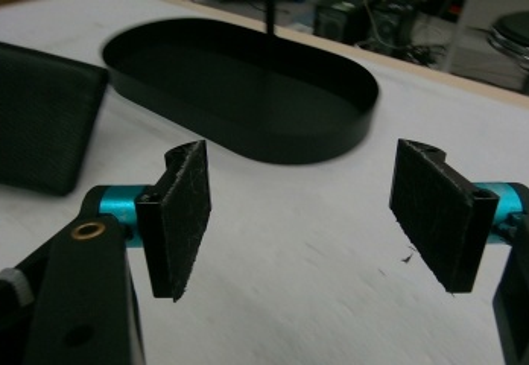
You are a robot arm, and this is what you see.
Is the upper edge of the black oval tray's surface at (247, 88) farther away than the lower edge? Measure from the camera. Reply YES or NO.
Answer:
YES
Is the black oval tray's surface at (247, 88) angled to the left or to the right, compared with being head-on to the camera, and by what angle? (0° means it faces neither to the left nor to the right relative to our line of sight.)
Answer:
left by 4°
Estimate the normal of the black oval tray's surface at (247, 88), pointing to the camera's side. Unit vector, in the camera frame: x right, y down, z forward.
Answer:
[-0.01, -0.71, -0.71]
